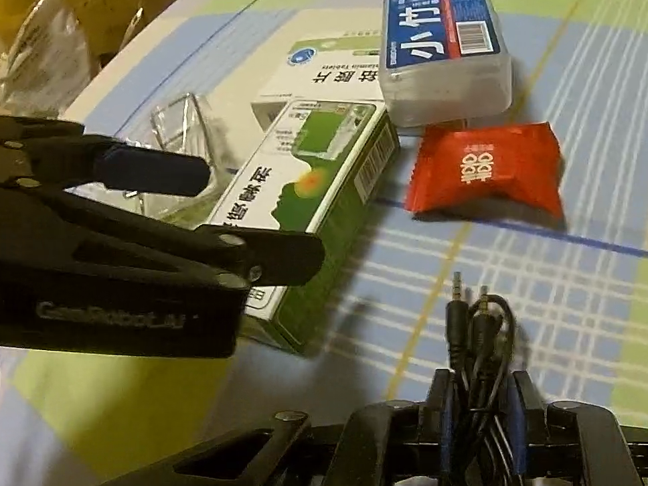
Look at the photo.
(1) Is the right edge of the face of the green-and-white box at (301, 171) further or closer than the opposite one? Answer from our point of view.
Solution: closer
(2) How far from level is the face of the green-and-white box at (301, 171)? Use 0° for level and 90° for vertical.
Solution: 1°
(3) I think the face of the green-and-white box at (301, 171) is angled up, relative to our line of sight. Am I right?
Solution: yes
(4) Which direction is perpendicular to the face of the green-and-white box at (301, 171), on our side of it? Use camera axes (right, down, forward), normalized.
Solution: [-0.34, -0.56, -0.76]
